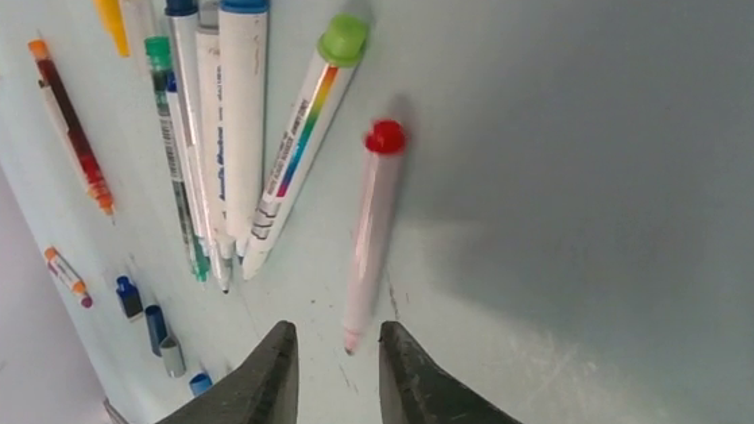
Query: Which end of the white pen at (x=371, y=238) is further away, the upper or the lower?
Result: Lower
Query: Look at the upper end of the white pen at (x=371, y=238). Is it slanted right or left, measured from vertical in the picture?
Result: Right
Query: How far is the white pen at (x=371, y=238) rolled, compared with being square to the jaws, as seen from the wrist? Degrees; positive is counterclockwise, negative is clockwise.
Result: -6
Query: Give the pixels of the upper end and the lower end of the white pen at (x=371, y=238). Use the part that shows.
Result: (x=391, y=120) and (x=351, y=354)
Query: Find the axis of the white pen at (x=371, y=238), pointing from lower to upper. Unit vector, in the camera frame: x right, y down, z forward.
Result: x=0.13, y=-0.75, z=-0.65
